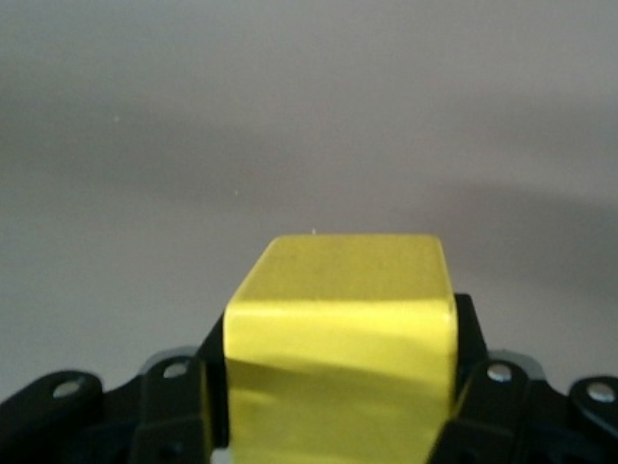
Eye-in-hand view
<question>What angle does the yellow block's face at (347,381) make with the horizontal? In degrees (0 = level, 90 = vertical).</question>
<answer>11°</answer>
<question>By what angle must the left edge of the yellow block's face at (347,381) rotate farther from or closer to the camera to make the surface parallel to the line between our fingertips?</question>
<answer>turn it farther from the camera by 1°</answer>
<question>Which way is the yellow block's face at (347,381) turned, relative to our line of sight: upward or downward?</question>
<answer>down</answer>
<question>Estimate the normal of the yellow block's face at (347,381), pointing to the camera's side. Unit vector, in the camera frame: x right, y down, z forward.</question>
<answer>(-0.13, 0.26, -0.96)</answer>
